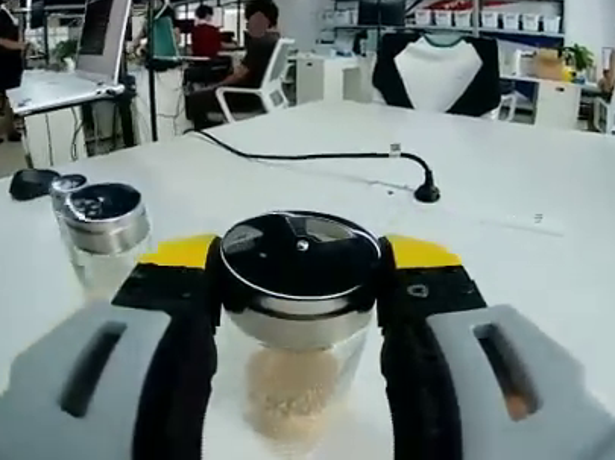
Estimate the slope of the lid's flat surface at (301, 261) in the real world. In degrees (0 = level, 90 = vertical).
2°.
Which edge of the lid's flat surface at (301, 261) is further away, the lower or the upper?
The upper edge.
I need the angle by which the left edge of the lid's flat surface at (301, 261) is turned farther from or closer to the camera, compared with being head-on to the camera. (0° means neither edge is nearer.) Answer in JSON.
{"direction": "closer", "degrees": 4}
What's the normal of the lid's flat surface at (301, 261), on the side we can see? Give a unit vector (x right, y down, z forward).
[0.04, -0.84, -0.55]
